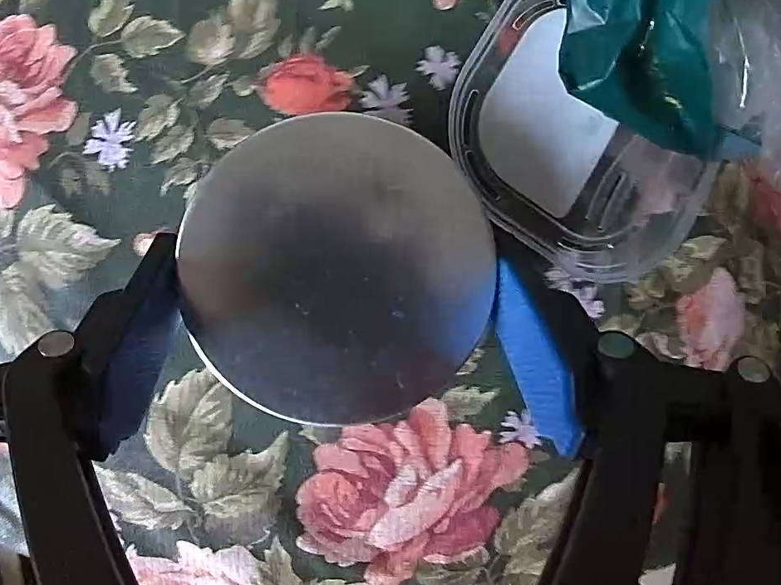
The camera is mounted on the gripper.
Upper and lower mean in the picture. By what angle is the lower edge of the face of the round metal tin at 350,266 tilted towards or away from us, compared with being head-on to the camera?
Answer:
Away by 3°.
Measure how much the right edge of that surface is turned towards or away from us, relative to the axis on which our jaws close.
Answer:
0°.
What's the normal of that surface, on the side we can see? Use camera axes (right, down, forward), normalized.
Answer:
x=0.12, y=0.09, z=-0.99
